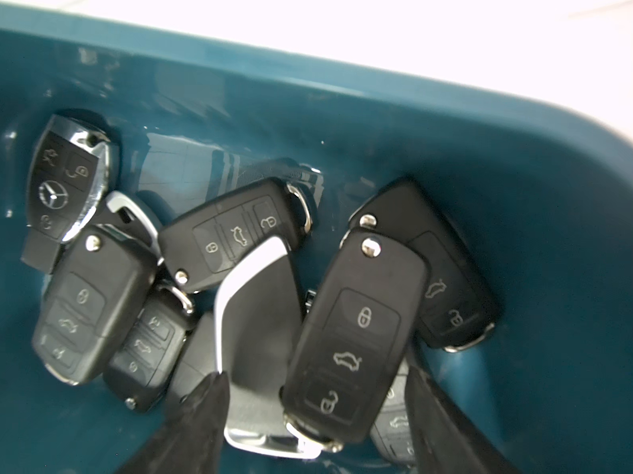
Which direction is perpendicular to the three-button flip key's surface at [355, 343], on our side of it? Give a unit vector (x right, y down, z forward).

(-0.02, -0.12, -0.99)

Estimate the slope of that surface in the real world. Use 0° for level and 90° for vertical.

15 degrees

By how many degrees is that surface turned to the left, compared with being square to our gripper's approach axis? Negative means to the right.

1

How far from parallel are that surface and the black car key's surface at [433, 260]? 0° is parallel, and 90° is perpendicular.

17 degrees

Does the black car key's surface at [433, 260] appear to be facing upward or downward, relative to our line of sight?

Downward

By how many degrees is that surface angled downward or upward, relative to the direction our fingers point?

17 degrees upward

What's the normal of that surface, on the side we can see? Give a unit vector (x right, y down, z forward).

(-0.13, 0.17, -0.98)

